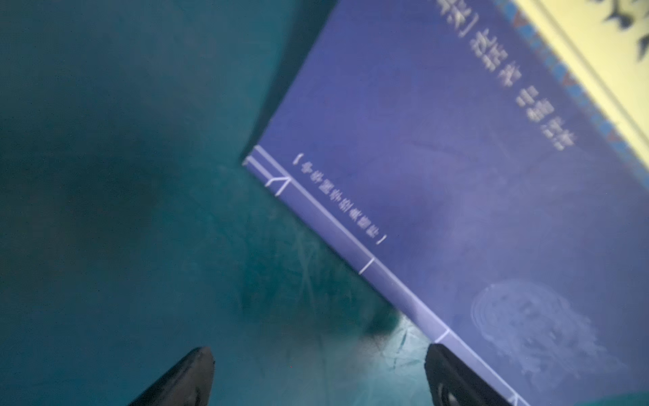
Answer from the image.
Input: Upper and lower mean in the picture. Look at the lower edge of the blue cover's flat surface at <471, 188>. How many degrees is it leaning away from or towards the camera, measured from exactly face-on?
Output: 14 degrees away from the camera
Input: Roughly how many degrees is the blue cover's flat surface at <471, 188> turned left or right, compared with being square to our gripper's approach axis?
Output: 4 degrees left
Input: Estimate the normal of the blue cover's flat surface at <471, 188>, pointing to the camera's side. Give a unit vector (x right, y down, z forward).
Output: x=-0.06, y=0.26, z=-0.96
